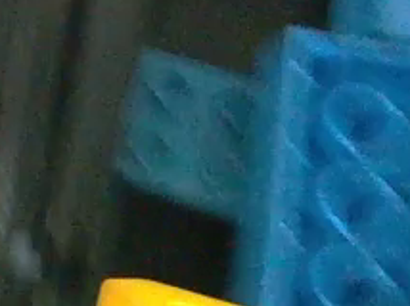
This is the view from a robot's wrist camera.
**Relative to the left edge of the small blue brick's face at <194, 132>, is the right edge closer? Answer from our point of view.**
no

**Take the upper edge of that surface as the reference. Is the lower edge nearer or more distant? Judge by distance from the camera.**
nearer

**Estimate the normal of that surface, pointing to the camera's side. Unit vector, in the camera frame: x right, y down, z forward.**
x=0.18, y=-0.15, z=-0.97

